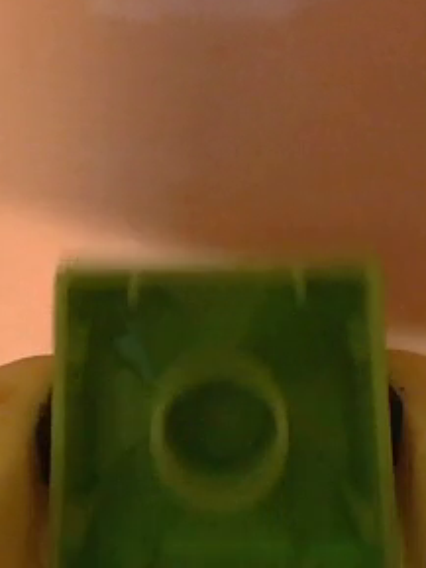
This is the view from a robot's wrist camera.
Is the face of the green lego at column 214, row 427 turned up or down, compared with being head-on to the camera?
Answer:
down
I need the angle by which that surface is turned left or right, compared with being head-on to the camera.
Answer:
1 deg left
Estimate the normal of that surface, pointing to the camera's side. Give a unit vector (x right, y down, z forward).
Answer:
[-0.02, 0.07, -1.00]
